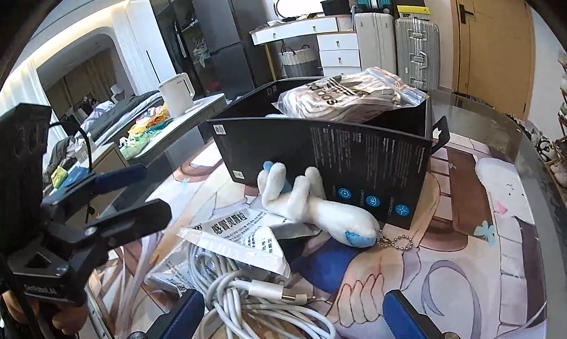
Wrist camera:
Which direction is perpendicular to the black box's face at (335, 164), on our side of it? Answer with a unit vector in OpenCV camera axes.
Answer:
x=-0.52, y=0.57, z=-0.64
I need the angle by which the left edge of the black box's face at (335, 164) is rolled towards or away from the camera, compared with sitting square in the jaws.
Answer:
29° away.
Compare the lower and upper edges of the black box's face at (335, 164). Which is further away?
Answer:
Lower.
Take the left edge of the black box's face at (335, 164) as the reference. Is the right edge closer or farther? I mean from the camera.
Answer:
Closer.
